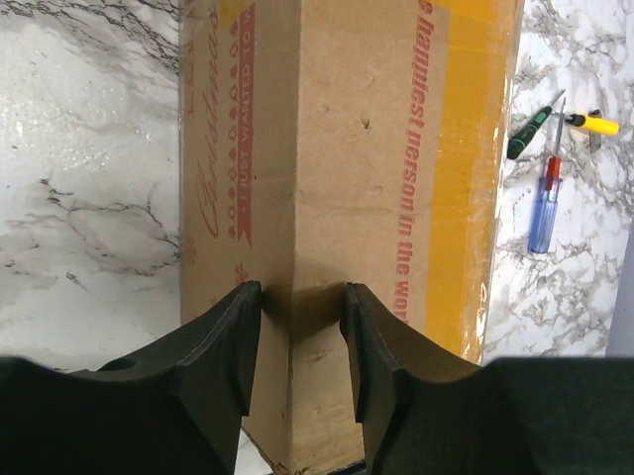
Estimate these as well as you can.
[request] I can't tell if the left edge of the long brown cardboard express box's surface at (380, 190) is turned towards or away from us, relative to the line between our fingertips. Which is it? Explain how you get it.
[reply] Normal (right, down, forward): x=0.53, y=0.13, z=-0.84
Line between the fingertips: x=1.00, y=0.00, z=-0.01
Result: Towards.
